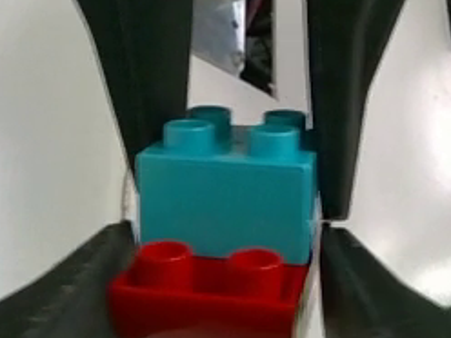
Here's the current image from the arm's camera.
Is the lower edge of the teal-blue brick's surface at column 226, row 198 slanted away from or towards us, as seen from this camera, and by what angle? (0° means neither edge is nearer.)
17 degrees away.
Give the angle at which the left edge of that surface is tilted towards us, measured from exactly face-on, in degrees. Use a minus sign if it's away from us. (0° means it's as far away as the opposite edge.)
-12
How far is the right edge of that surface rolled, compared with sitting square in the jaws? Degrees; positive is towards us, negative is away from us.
10
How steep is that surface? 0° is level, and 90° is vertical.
64 degrees.
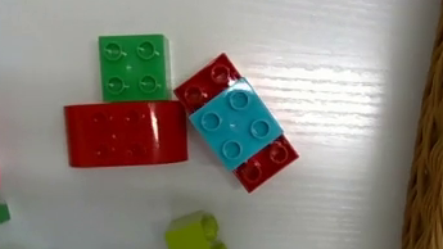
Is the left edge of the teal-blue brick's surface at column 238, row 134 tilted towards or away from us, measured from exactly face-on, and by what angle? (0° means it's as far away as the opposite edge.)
2 degrees away.
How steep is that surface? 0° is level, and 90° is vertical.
3 degrees.
